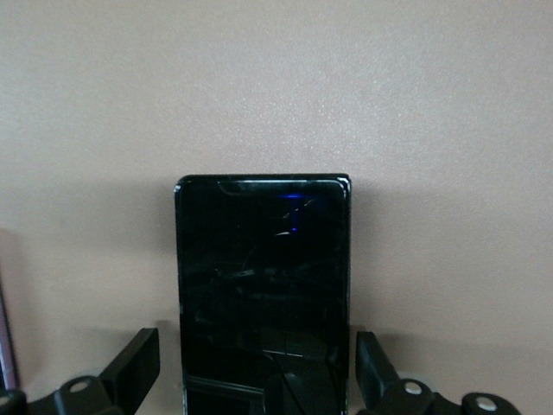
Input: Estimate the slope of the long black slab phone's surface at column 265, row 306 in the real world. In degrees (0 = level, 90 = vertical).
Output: 3°
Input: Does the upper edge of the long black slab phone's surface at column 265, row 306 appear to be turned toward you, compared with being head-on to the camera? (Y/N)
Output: Y
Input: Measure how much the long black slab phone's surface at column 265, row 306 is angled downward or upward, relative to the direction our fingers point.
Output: 1° down
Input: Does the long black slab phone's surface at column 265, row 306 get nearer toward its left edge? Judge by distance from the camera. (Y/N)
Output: N
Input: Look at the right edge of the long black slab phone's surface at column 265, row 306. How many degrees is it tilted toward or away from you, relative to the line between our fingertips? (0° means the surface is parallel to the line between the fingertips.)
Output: 6° toward
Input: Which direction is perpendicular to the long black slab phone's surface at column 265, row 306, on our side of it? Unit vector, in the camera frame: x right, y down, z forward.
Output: [-0.11, 0.09, -0.99]
